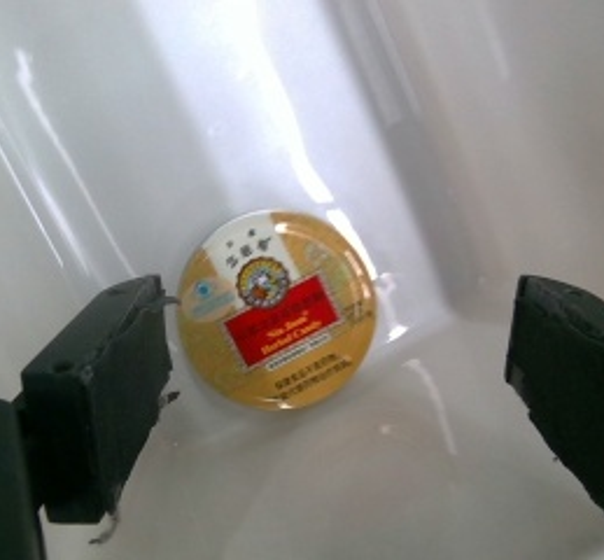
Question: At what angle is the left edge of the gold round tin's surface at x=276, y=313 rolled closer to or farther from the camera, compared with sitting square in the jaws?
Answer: closer to the camera by 6°

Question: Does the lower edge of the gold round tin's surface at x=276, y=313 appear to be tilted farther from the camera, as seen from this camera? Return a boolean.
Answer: true

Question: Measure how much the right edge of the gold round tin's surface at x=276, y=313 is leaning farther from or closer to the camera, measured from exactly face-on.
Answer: farther from the camera by 4°

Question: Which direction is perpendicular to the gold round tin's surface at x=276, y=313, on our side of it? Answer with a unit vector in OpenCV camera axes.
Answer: x=0.12, y=0.11, z=-0.99

